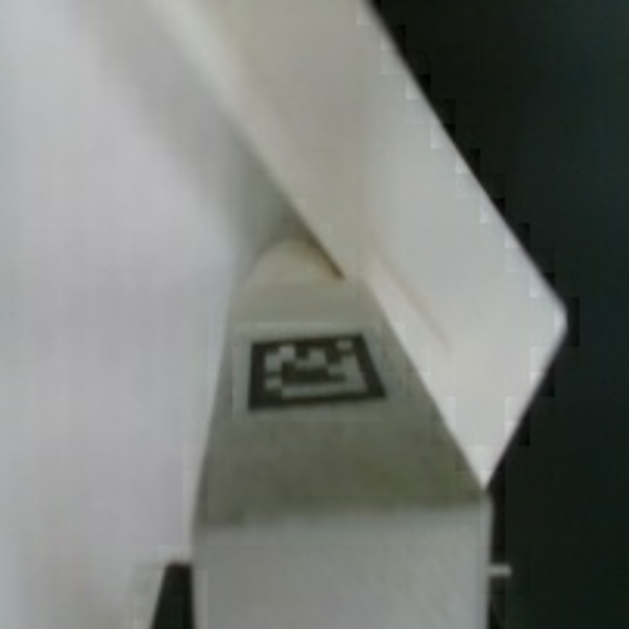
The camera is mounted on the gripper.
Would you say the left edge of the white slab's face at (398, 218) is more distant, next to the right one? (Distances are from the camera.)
nope
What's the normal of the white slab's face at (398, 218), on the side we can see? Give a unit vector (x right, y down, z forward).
(0.09, 0.23, -0.97)
